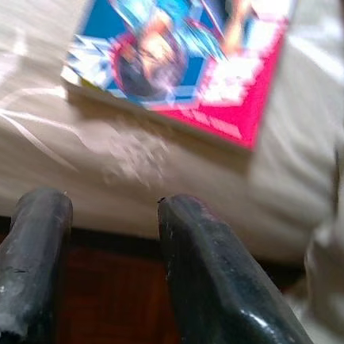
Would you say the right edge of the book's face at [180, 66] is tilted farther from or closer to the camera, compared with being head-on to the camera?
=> Farther from the camera.
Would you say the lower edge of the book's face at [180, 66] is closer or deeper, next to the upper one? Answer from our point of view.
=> Closer.
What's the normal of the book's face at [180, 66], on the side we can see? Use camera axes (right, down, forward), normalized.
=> (0.29, -0.14, -0.95)
